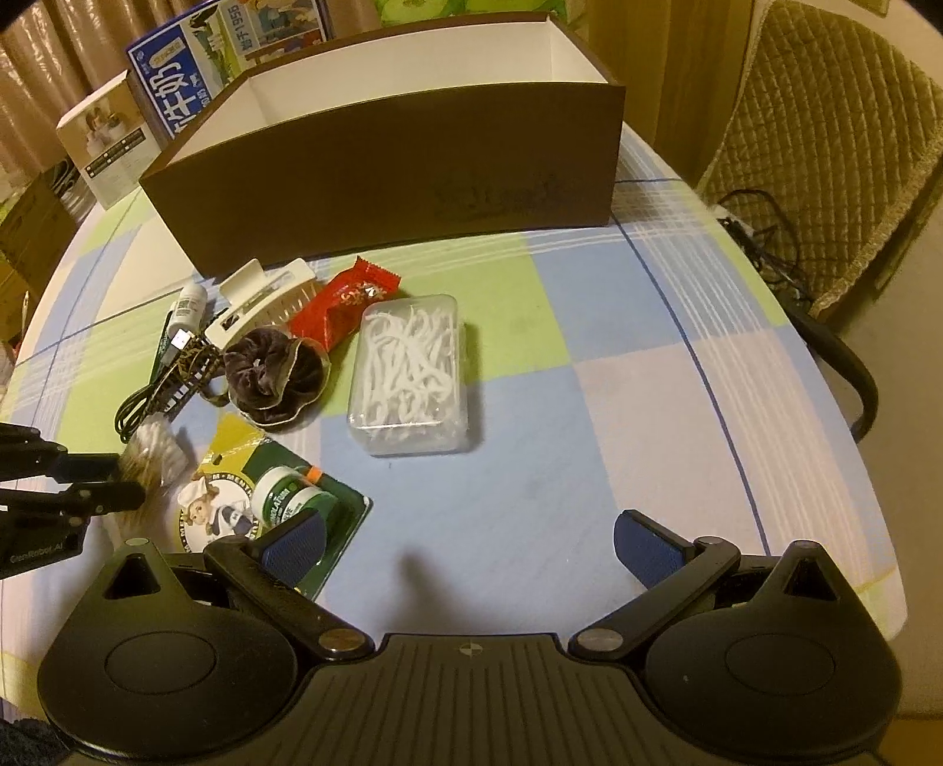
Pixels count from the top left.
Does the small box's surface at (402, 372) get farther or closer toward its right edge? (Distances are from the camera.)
Closer.
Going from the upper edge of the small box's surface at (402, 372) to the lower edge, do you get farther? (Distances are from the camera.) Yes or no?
No.
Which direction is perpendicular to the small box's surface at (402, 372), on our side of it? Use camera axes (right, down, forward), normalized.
(-0.13, -0.48, -0.87)
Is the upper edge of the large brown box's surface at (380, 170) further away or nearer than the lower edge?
Nearer.
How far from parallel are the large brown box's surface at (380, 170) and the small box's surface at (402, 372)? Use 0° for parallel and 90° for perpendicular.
89°.
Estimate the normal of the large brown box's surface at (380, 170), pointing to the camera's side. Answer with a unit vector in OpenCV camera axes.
(0.04, 0.86, -0.50)
